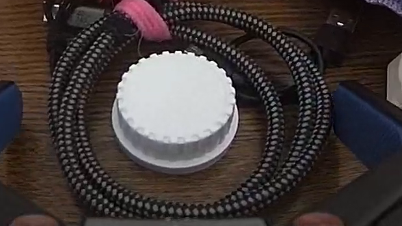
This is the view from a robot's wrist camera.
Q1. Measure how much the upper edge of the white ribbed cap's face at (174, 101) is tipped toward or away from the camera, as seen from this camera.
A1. 35 degrees away

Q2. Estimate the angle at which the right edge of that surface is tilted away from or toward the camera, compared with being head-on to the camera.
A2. 2 degrees away

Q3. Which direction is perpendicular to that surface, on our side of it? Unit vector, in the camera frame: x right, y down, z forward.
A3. [0.08, -0.55, -0.83]

